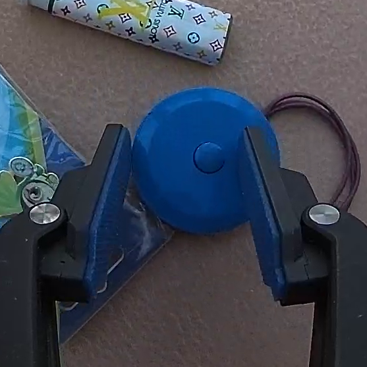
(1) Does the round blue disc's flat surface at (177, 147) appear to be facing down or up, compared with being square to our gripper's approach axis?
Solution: up
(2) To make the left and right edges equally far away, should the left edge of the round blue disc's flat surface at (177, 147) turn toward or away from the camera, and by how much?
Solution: turn it 3 degrees away from the camera
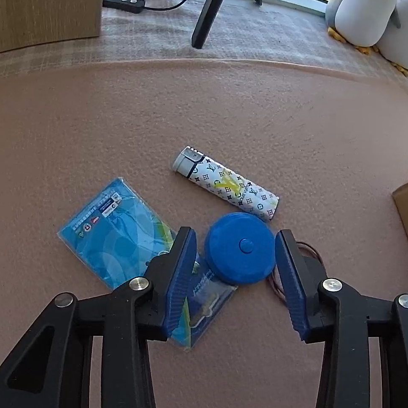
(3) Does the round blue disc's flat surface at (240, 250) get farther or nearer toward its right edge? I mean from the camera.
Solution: farther
